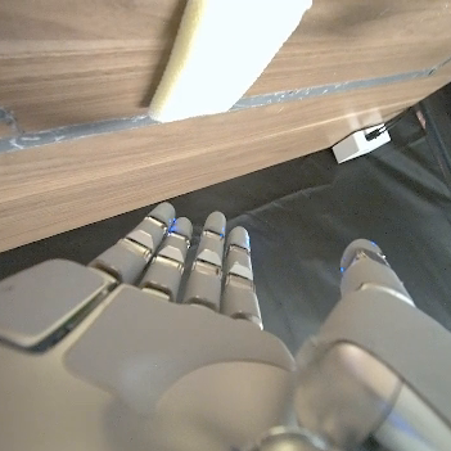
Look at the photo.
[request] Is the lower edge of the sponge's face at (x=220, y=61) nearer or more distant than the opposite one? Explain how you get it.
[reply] Normal (right, down, forward): [0.40, 0.91, -0.13]
Result: more distant
